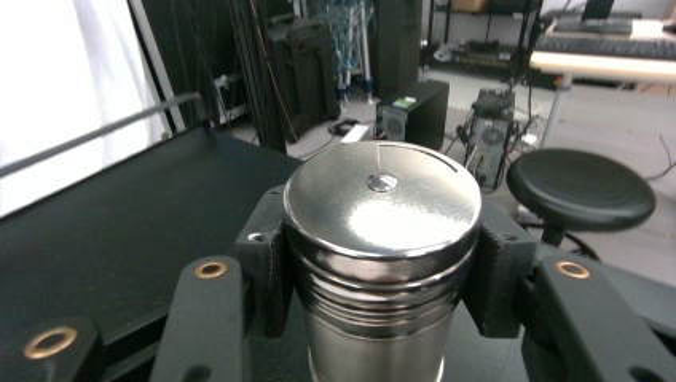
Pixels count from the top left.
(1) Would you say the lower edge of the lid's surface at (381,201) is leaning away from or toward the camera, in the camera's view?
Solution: toward
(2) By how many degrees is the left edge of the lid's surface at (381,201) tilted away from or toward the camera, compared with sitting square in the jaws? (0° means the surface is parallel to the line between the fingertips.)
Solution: away by 2 deg
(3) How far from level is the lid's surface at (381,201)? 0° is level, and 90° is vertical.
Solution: 1 deg
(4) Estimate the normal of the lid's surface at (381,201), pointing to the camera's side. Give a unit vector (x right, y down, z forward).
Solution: x=-0.03, y=-0.80, z=-0.59
